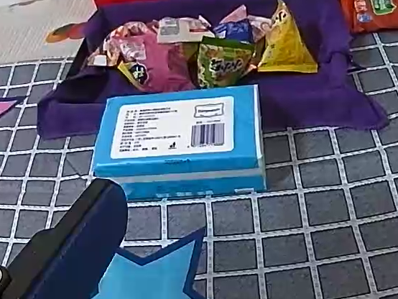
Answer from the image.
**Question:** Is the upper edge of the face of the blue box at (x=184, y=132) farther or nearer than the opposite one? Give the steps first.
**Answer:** Normal (right, down, forward): [-0.21, -0.58, -0.79]
Result: Farther

